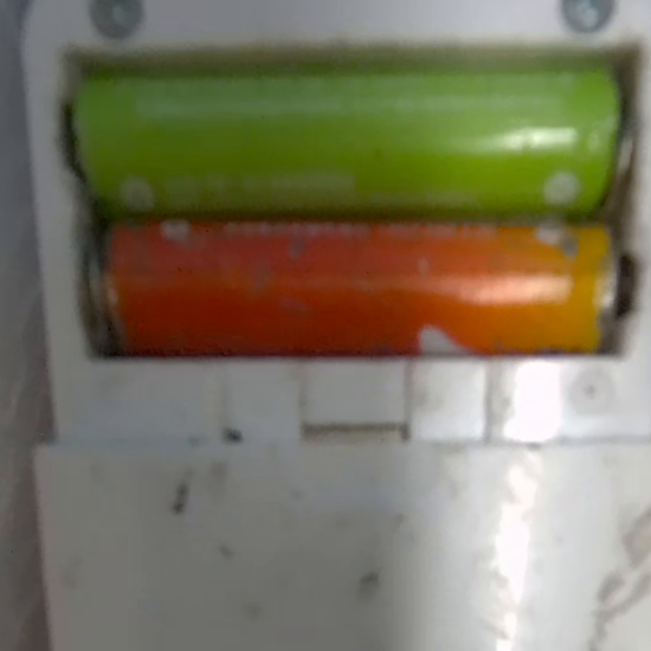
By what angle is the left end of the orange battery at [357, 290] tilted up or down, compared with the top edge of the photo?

down by 1°

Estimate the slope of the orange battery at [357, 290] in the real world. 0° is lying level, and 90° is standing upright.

20°

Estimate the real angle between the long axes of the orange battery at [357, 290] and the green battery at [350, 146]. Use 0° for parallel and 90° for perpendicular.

1°

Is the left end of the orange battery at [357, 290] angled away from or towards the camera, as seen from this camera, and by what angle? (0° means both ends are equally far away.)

away by 4°

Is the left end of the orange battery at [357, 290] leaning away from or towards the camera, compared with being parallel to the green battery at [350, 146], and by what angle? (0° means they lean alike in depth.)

towards by 1°

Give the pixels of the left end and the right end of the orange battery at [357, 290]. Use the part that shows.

[94, 292] and [618, 287]

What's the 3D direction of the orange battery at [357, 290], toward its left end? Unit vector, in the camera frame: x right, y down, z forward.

[-1.00, 0.02, 0.09]

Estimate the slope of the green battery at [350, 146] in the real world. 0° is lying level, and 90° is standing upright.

20°

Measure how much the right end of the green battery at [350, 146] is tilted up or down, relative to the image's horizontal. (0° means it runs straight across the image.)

0°

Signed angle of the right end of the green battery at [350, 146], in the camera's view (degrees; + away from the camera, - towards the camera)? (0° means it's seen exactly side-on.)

-5

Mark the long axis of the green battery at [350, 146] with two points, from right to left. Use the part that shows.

[623, 147] and [73, 146]

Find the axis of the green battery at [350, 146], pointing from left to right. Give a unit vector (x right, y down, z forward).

[0.99, 0.00, -0.10]

